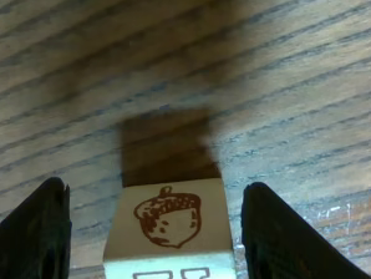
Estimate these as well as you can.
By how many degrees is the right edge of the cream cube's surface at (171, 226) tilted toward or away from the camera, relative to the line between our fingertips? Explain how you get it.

Normal (right, down, forward): [-0.10, -0.92, -0.39]
Line between the fingertips: [1.00, 0.00, 0.04]
Result: Toward by 7 degrees.

